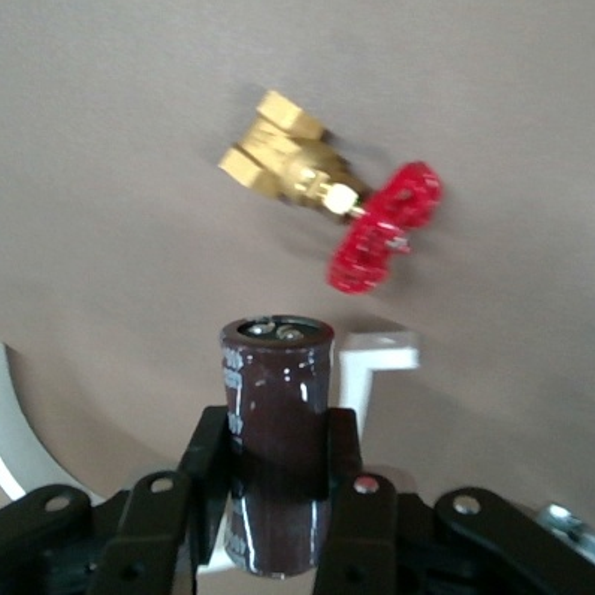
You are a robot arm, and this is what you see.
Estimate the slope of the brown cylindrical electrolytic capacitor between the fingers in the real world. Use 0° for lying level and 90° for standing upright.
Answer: 1 degree.
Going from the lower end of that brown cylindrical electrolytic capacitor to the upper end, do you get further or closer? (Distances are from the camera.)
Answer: Closer.
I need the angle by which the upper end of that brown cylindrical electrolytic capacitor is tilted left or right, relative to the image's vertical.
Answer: Left by 3 degrees.
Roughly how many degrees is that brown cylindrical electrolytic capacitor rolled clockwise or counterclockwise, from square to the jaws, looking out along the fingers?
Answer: Counterclockwise by 1 degree.
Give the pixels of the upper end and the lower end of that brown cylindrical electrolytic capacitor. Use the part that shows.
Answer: <271, 316> and <285, 576>
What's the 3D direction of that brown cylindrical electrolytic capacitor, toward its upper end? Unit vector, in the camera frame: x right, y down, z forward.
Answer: [-0.05, -0.98, -0.20]
